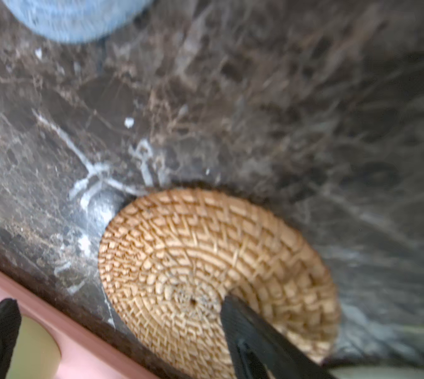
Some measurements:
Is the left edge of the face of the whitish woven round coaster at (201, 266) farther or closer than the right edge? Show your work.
Normal (right, down, forward): [-0.07, 0.36, -0.93]
Result: farther
